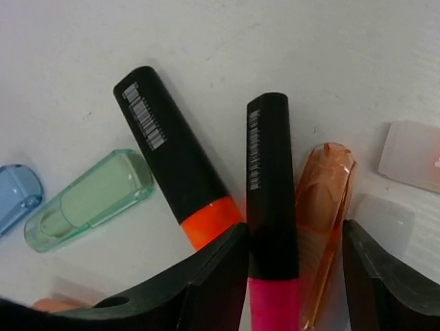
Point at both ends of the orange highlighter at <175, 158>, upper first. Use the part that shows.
<127, 72> and <219, 237>
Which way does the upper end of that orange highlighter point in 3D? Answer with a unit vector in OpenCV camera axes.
(-0.47, -0.85, 0.25)
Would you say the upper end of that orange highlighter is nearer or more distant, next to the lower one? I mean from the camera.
More distant
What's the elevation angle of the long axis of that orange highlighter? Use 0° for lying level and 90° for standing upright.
3 deg
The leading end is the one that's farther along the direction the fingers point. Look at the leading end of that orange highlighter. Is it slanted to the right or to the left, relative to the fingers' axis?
Left
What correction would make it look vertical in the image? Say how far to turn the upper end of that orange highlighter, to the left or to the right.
Turn it 29 deg right
